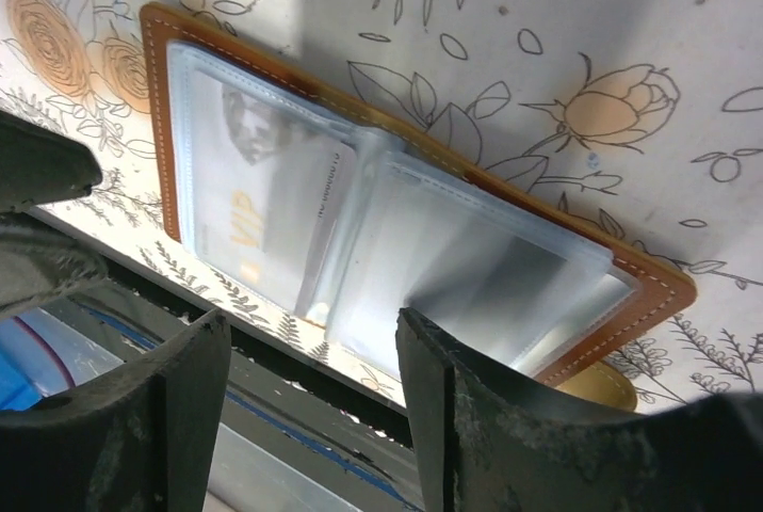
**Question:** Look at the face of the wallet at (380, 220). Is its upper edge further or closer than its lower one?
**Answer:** Closer.

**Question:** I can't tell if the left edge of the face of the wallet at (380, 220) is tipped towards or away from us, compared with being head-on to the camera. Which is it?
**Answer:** Away.

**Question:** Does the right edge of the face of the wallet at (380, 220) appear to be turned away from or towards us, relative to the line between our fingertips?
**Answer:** Towards.

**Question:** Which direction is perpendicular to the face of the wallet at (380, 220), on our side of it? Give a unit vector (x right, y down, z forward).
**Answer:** [-0.41, 0.60, -0.68]

